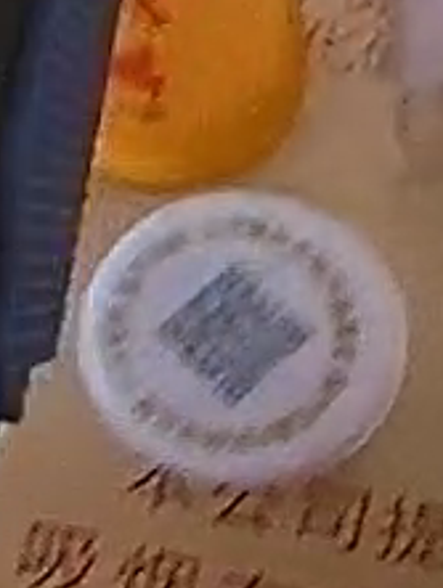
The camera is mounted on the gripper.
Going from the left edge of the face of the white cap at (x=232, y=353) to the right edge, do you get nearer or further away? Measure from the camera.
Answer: nearer
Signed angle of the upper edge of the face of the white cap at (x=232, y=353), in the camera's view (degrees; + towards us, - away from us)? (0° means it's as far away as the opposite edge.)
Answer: -1
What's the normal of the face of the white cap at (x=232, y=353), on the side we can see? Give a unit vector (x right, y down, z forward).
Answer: (-0.17, -0.05, -0.98)
